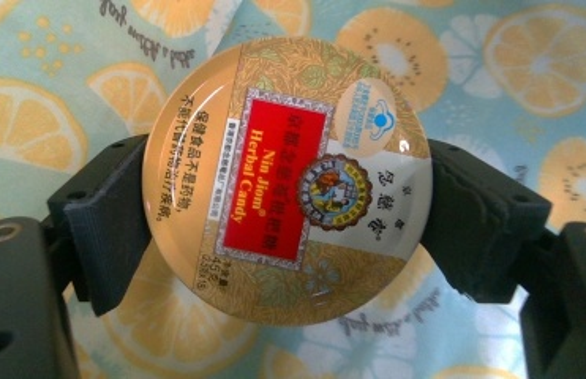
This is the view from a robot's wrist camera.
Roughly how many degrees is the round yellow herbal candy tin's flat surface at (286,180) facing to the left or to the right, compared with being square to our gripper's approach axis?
Right by 1°.

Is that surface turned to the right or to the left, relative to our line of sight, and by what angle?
Right by 6°.

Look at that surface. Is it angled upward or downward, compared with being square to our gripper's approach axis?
Up.

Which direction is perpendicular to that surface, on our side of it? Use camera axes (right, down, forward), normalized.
[0.12, 0.01, -0.99]

